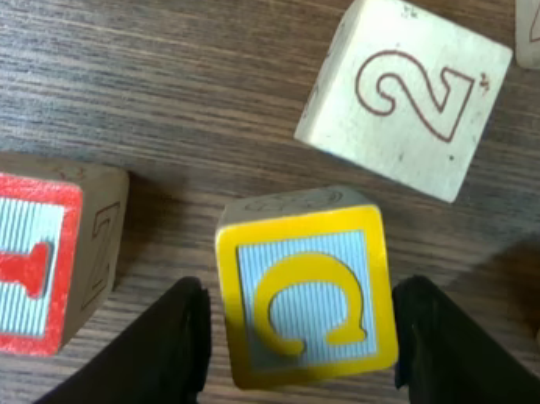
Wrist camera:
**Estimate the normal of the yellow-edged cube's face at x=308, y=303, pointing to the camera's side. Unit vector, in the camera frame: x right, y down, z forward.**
x=-0.03, y=0.13, z=-0.99

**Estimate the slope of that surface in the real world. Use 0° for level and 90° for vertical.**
2°

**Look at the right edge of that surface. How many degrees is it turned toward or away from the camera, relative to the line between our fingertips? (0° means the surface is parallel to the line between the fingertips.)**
away by 2°

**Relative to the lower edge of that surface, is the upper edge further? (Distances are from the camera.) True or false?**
false

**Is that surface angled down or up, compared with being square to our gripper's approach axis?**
up

